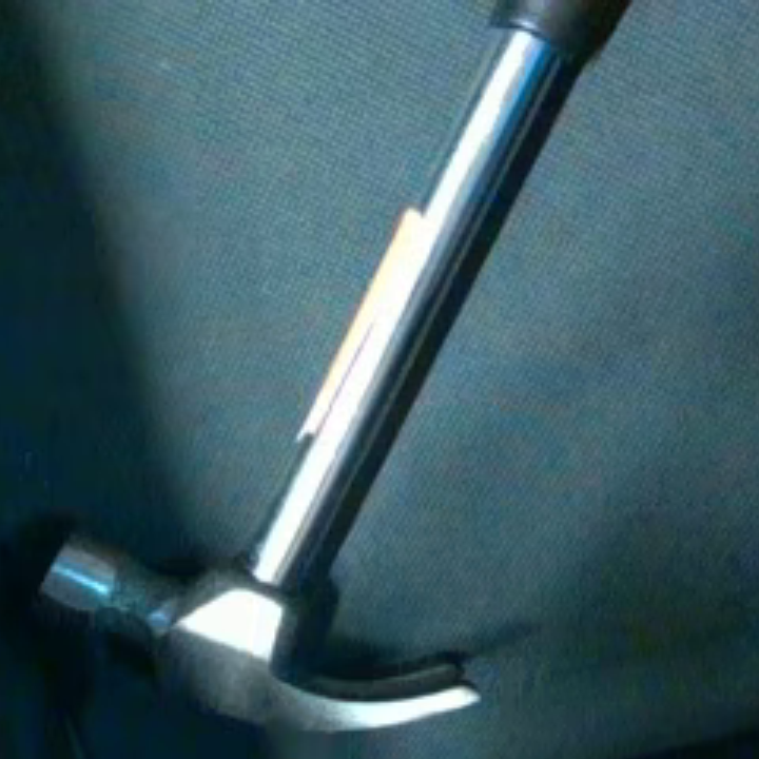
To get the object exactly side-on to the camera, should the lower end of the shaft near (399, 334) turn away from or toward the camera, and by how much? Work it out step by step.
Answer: Ends: lower (271, 587); upper (547, 40)
Axis, upper to lower (right, down, forward): [-0.44, 0.90, 0.04]
Result: 0 degrees.
